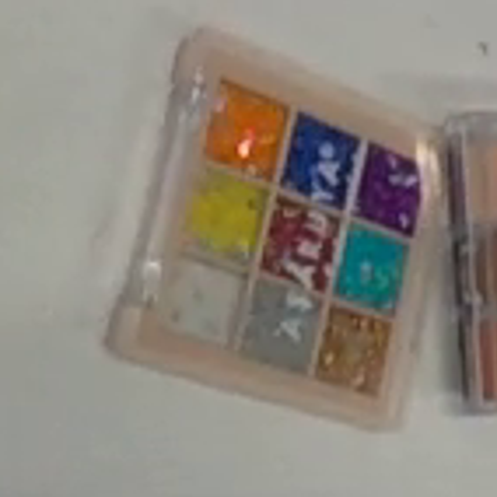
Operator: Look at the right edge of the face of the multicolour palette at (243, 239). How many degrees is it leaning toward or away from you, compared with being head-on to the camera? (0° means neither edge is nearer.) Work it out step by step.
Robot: Normal (right, down, forward): x=0.46, y=-0.08, z=-0.89
Result: Away from me by 27°
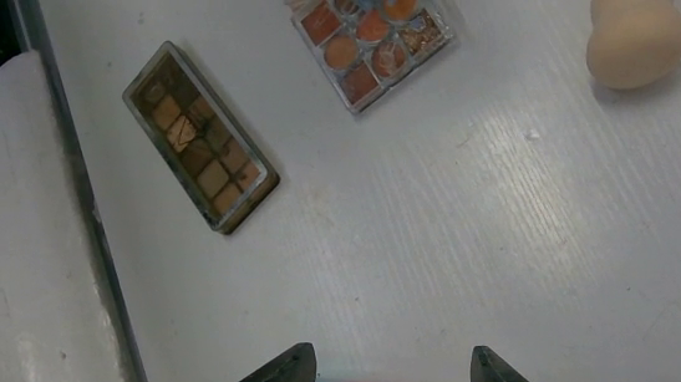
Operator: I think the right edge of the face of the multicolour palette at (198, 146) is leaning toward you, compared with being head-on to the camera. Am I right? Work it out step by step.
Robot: Normal (right, down, forward): x=-0.45, y=-0.25, z=-0.86
Result: Yes
